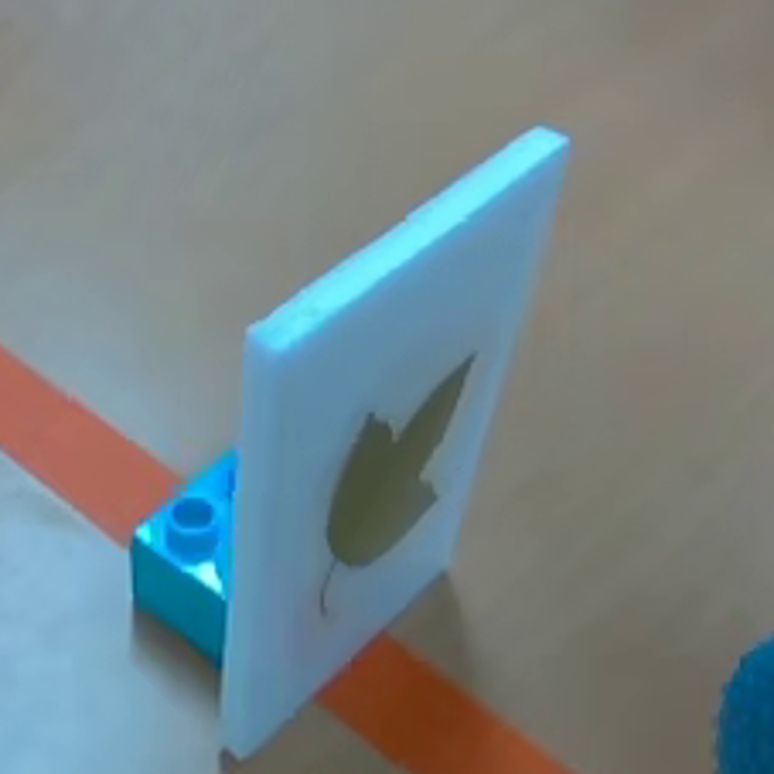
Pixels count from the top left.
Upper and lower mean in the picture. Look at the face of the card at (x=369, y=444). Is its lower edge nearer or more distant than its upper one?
more distant
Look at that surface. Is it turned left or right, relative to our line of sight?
right
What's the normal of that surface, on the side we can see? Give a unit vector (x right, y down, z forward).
(0.78, 0.48, -0.40)
